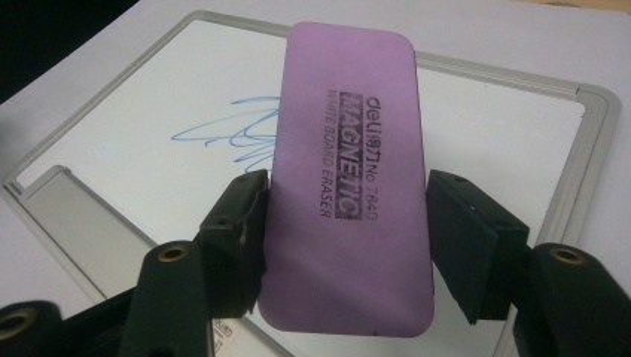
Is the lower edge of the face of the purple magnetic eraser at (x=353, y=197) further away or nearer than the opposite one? Nearer
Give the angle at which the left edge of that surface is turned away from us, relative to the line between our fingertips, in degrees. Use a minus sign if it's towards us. -1
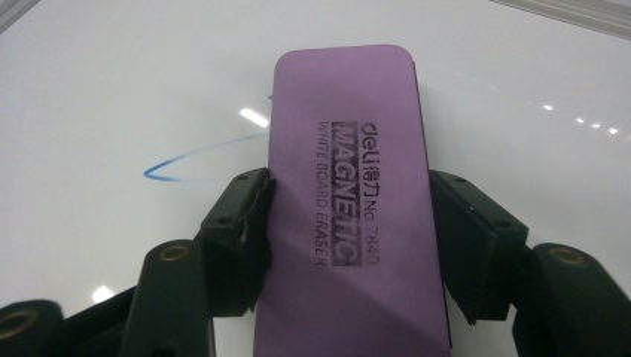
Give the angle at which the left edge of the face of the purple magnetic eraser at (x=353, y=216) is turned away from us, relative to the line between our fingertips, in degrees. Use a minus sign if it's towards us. 5
